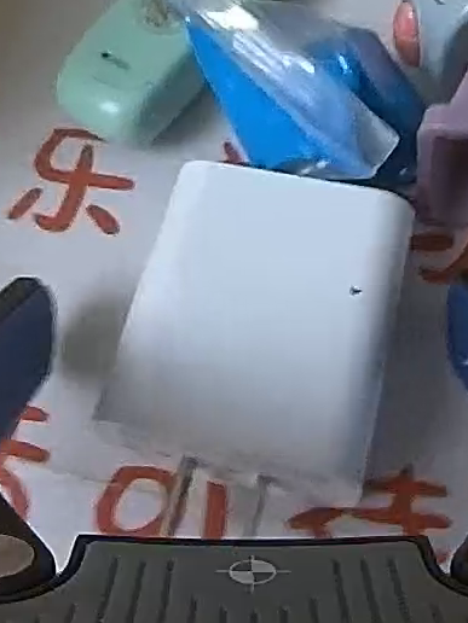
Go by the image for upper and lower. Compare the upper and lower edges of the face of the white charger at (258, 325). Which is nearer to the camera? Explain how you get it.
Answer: Normal (right, down, forward): [-0.12, -0.36, -0.93]
Result: lower
